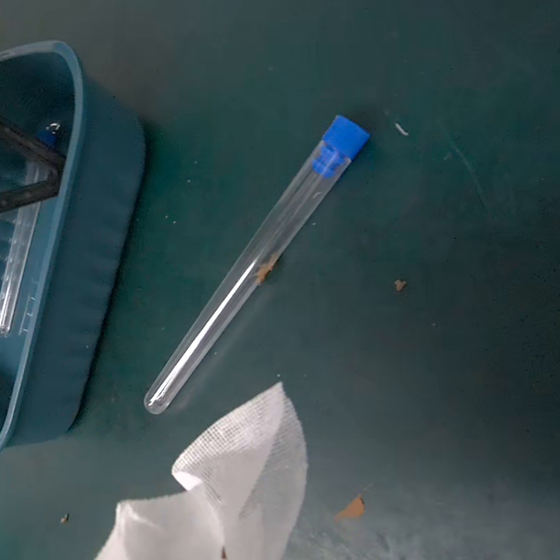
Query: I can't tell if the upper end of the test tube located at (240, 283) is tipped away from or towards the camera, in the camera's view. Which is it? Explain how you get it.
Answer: Ends: upper (355, 124); lower (148, 410)
Axis, lower to upper (right, down, forward): x=0.59, y=-0.79, z=-0.15
Result: towards the camera
